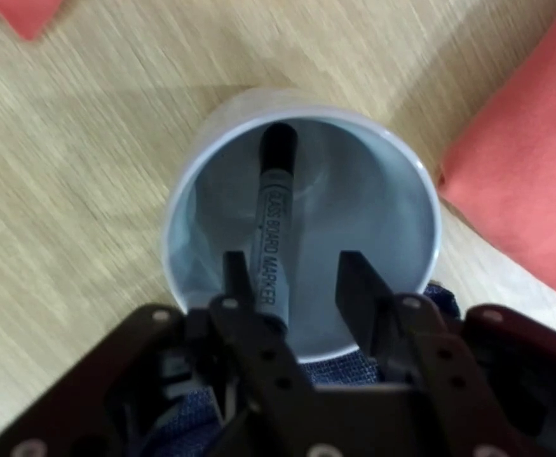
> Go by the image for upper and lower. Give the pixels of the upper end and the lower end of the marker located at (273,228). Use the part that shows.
(279,123) and (268,333)
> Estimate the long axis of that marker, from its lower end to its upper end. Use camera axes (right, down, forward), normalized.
x=0.03, y=-0.71, z=0.70
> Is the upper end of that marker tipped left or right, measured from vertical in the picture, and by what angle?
3 deg right.
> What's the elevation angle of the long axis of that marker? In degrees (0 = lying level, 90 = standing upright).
65 deg.
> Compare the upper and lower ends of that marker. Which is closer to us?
Lower.
